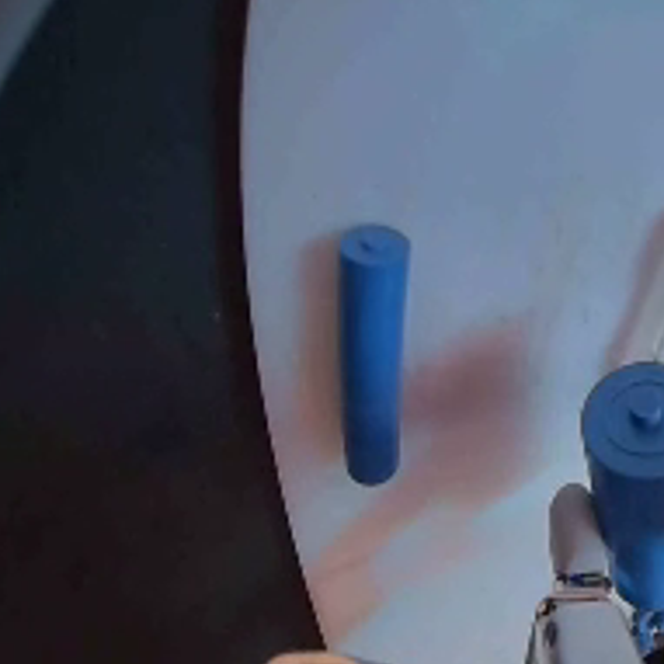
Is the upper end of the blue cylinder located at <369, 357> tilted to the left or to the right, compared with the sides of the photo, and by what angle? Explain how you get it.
Ends: upper <372, 227>; lower <374, 484>
Result: 0°

